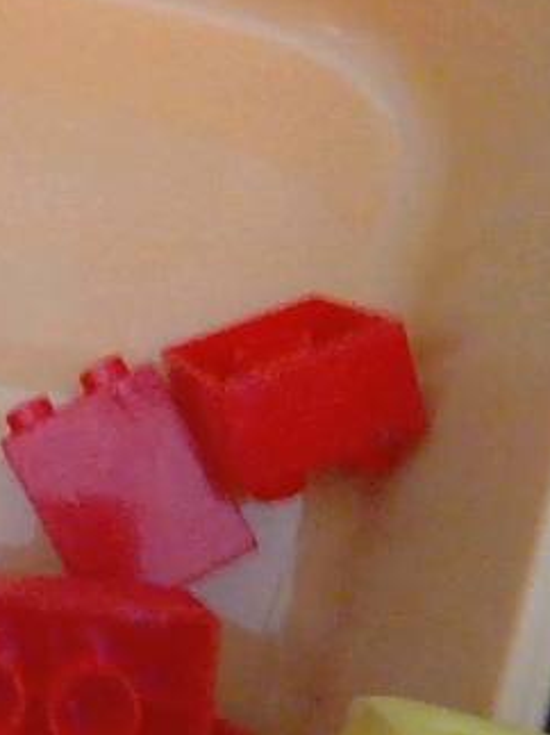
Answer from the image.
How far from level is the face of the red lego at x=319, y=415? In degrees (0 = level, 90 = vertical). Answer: 14 degrees
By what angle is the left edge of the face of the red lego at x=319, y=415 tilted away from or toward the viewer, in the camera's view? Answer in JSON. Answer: {"direction": "toward", "degrees": 22}
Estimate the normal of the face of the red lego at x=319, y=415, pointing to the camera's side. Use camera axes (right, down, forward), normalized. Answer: (0.34, -0.01, -0.94)
